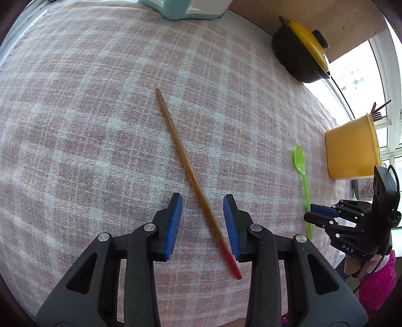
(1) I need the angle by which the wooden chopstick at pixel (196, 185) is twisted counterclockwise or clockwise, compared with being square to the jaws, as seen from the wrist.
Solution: counterclockwise by 24 deg
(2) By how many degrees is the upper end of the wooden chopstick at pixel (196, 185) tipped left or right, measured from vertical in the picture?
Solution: left by 24 deg
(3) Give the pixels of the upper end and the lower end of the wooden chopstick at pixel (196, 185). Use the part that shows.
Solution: (156, 88) and (239, 279)
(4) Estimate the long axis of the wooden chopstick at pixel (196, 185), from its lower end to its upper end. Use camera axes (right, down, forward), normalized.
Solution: [-0.39, -0.92, -0.05]
